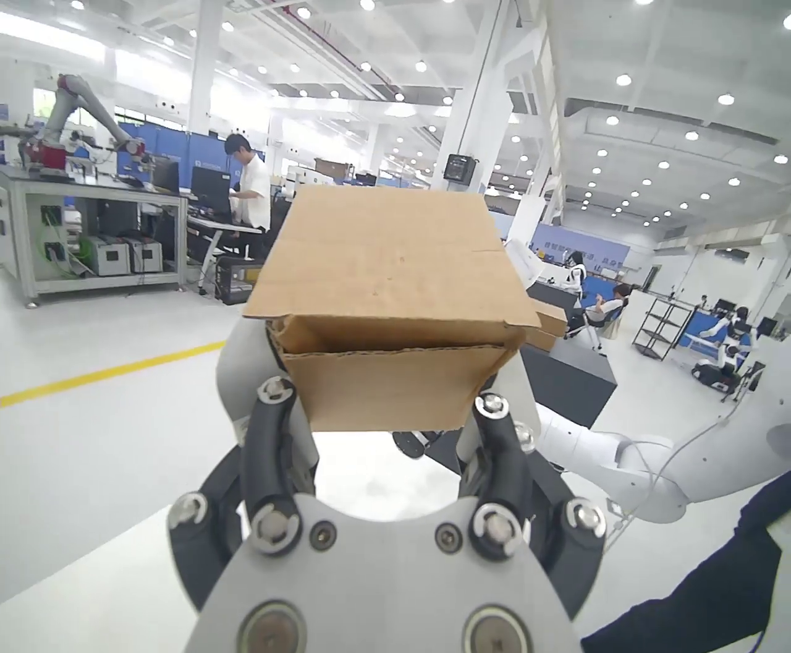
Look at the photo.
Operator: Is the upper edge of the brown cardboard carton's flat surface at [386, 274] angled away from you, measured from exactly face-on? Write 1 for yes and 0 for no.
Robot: 1
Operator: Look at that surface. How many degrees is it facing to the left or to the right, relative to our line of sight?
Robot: right by 4 deg
